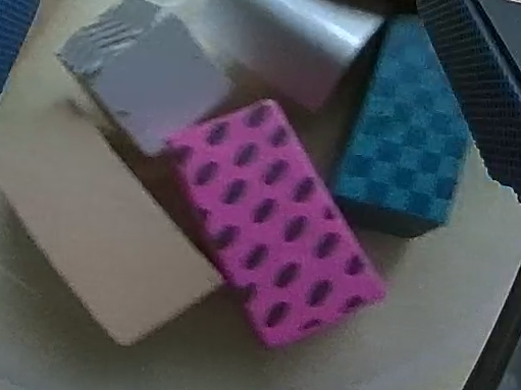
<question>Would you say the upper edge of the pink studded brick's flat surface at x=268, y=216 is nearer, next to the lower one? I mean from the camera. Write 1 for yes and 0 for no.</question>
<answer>0</answer>
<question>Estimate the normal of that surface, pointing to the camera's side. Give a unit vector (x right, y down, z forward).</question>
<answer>(0.06, -0.27, -0.96)</answer>
